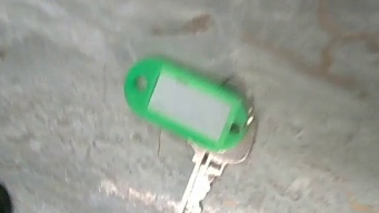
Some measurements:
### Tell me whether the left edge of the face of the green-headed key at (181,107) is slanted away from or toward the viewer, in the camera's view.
away from the viewer

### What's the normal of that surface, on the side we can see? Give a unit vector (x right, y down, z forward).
[-0.39, 0.05, -0.92]

